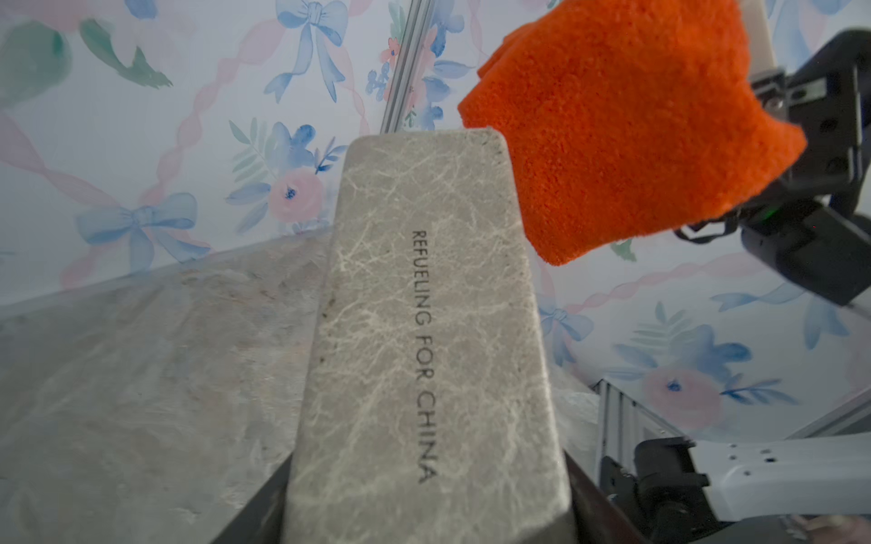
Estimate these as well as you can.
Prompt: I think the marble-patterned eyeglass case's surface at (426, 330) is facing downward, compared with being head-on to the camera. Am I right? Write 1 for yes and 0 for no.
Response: 0

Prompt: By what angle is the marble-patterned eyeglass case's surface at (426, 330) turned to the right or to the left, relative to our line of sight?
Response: Left by 5°

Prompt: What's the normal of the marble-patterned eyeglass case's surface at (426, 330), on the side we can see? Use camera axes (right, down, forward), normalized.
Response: x=-0.05, y=-0.52, z=-0.85

